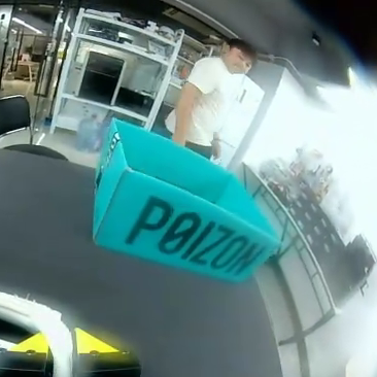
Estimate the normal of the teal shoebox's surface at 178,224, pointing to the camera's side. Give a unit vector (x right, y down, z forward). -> [0.29, 0.52, -0.81]
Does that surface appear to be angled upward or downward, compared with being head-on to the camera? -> downward
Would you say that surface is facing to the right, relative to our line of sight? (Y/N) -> Y
